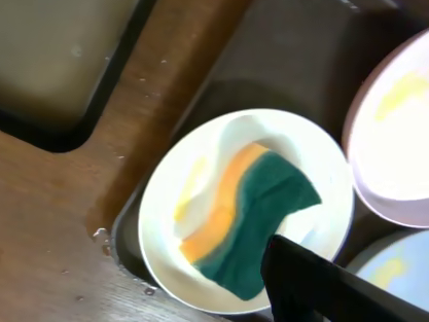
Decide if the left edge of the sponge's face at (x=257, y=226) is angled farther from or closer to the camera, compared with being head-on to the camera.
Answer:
closer to the camera
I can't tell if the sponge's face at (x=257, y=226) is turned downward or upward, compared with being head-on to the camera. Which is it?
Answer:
downward
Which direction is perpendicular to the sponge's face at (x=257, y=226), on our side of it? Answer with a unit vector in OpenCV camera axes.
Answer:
(0.34, 0.24, -0.91)
